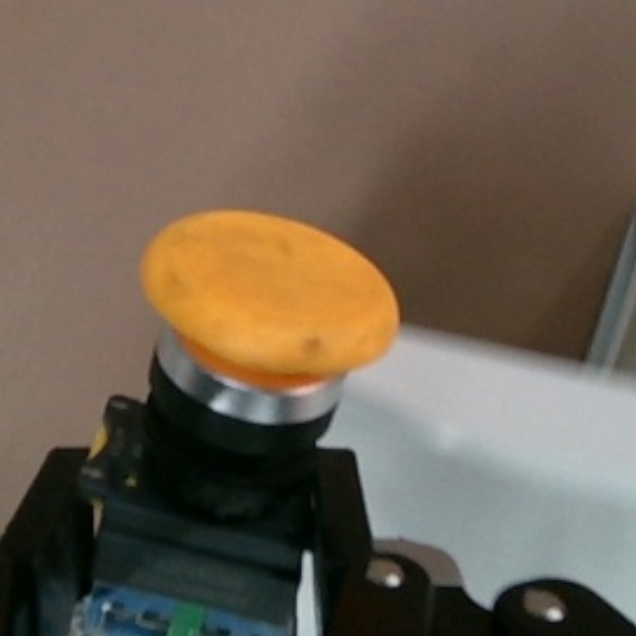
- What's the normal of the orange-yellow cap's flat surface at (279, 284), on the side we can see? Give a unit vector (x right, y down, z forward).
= (0.18, -0.77, -0.61)
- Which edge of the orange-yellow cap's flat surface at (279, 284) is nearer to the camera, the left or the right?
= The left edge
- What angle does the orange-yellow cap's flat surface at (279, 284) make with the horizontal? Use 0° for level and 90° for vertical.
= 77°
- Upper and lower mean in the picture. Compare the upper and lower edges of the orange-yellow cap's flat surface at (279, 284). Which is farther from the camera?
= The upper edge
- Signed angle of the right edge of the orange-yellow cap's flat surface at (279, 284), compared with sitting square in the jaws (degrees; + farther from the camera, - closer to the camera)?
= 9
